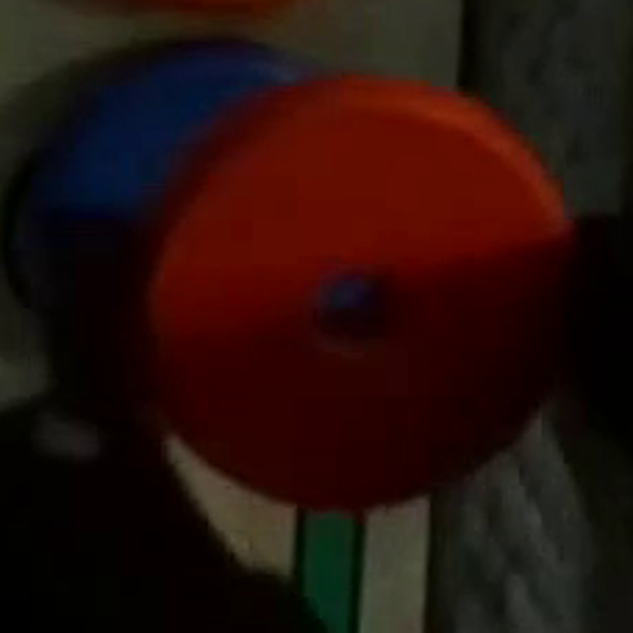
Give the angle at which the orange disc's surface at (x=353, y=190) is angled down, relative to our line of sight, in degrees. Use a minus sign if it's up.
17
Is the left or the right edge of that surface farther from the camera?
Right.
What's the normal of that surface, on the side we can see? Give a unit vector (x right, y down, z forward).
[0.20, 0.35, -0.92]
